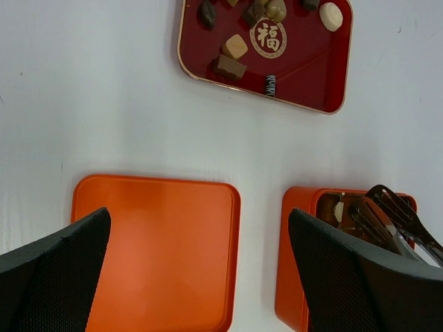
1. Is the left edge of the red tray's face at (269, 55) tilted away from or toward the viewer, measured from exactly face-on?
toward
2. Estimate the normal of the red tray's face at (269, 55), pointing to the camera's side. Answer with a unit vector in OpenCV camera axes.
(0.43, -0.03, -0.90)
